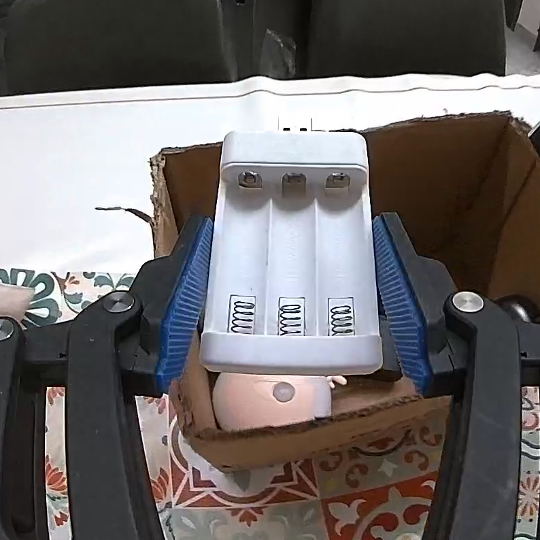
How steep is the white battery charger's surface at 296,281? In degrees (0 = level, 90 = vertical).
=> 12°.
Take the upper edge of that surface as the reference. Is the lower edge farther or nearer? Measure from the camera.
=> Nearer.
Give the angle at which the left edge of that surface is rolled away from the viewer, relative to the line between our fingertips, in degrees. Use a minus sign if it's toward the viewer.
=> 1
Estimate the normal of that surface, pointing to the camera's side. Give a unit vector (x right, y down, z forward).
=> x=-0.04, y=-0.36, z=-0.93
